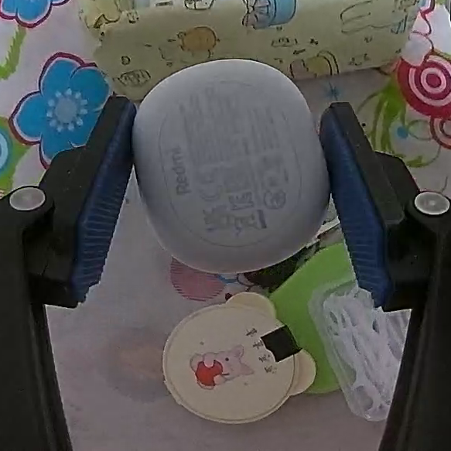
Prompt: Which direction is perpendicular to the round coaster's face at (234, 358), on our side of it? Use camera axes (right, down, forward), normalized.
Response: x=-0.19, y=-0.13, z=-0.97

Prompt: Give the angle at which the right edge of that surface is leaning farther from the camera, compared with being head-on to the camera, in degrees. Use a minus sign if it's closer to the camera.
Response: -10

